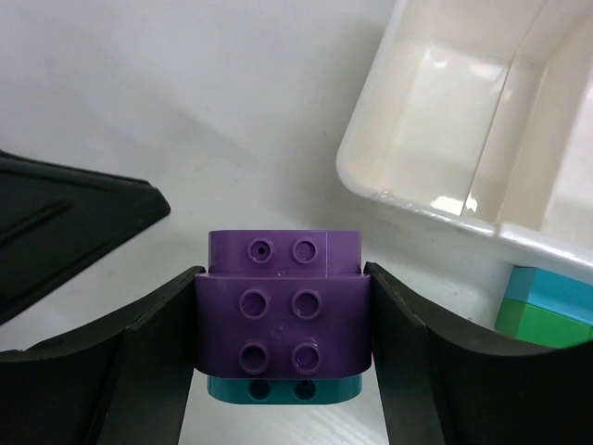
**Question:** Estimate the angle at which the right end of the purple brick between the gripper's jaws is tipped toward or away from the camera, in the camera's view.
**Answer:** 0°

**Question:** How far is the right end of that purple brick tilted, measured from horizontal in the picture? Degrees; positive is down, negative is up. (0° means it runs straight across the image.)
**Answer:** -2

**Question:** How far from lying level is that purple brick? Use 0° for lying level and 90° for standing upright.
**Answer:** 12°

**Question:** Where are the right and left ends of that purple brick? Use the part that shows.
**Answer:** (x=361, y=250) and (x=208, y=256)

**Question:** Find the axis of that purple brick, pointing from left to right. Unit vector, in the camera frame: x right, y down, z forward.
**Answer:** (1.00, -0.04, 0.03)

